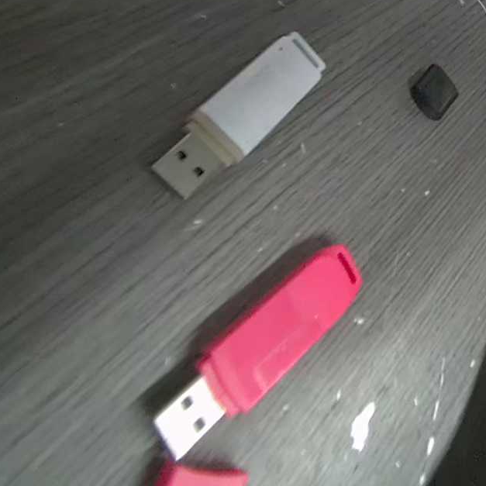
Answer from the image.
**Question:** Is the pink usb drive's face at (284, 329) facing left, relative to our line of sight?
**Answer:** No.

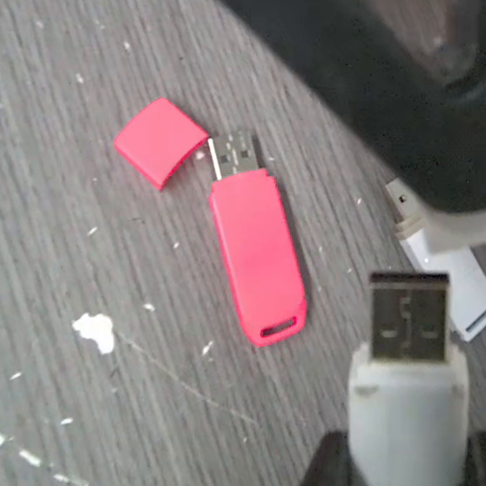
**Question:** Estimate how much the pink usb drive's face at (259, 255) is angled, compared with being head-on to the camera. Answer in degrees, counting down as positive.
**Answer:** -4

